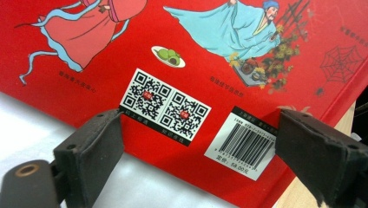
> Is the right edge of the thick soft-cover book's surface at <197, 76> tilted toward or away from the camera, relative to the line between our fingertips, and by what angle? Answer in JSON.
{"direction": "none", "degrees": 0}
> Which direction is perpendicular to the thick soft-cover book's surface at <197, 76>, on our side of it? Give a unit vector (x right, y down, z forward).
(0.01, 0.17, -0.98)
